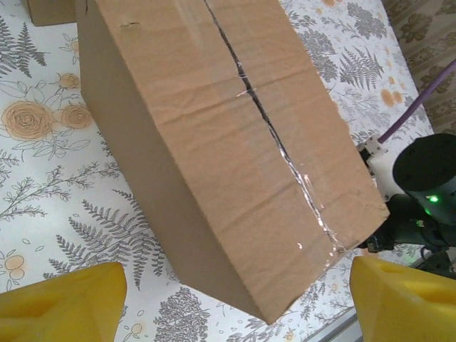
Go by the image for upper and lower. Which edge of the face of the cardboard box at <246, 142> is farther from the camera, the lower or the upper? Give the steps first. Normal (right, down, forward): [0.42, -0.22, -0.88]
Result: the upper edge
